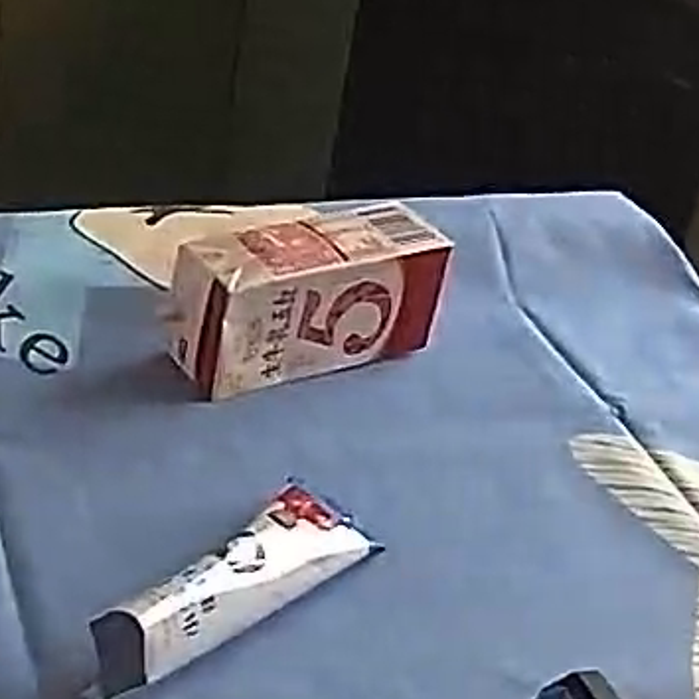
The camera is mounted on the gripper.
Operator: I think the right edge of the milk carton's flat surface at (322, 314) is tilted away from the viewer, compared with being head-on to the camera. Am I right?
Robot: yep
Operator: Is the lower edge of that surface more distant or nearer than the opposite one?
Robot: more distant
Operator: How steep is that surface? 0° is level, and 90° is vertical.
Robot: 88°
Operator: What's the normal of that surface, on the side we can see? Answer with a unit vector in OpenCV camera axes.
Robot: (0.59, 0.53, -0.61)
